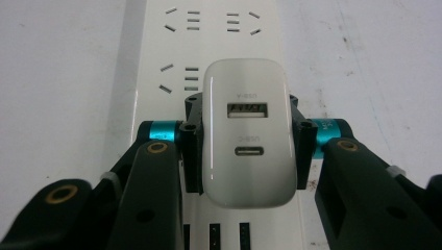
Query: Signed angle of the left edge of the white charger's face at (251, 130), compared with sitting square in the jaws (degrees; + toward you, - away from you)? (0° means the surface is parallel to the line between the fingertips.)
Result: -3
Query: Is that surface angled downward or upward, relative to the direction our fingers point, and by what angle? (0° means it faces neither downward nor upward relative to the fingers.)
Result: Upward by 32 deg.
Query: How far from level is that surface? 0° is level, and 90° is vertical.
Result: 8 deg.
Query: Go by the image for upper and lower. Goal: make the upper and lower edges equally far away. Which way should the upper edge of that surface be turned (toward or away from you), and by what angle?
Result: Turn it toward me by 13 deg.
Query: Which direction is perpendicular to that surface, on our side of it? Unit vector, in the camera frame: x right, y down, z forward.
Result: x=-0.04, y=-0.25, z=-0.97
